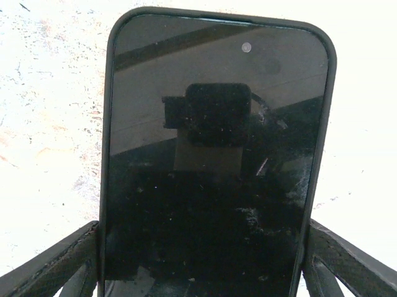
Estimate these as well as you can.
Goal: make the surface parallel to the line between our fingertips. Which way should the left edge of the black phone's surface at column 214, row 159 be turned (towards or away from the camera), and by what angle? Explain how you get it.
Normal (right, down, forward): [0.00, 0.13, -0.99]
Line between the fingertips: [1.00, -0.01, -0.01]
Result: turn it away from the camera by 1 deg

